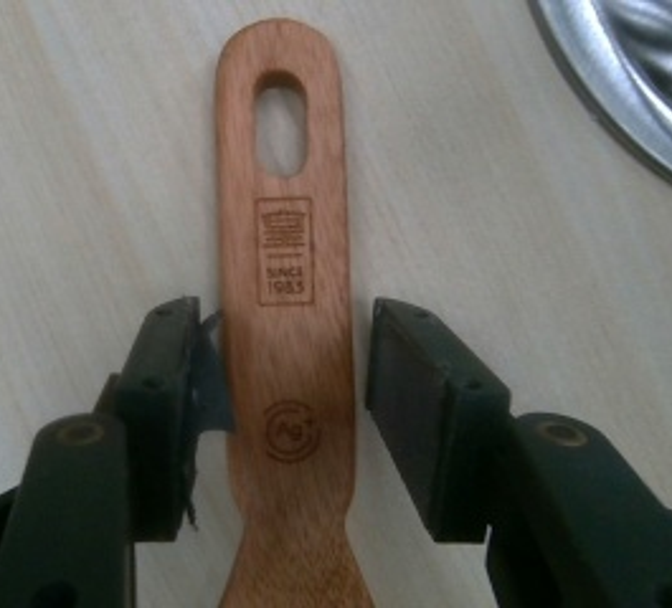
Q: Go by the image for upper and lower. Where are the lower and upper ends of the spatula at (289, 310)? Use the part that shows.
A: (306, 604) and (271, 20)
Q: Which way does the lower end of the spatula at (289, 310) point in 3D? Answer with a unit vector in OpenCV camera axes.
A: x=0.06, y=1.00, z=-0.02
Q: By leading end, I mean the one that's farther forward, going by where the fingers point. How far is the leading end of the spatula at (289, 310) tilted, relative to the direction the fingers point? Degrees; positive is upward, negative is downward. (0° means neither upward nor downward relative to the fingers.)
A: 71
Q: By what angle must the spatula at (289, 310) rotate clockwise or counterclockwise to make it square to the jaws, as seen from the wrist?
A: turn it clockwise by 4°
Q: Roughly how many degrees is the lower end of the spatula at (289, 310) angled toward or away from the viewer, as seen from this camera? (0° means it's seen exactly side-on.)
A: toward the viewer by 1°
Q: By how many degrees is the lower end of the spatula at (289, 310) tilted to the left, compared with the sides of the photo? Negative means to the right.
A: -3
